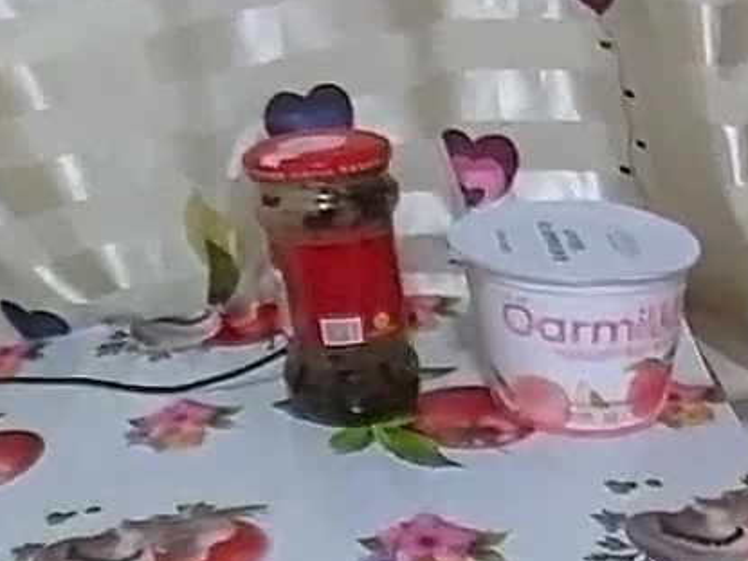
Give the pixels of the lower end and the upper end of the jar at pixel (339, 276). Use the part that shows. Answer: (364, 423) and (310, 130)
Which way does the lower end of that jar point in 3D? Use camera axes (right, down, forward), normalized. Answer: (0.12, 0.92, 0.37)
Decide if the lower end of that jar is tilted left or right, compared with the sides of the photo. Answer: Right
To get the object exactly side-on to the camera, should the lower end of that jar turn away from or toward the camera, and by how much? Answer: Turn it 21 deg toward the camera
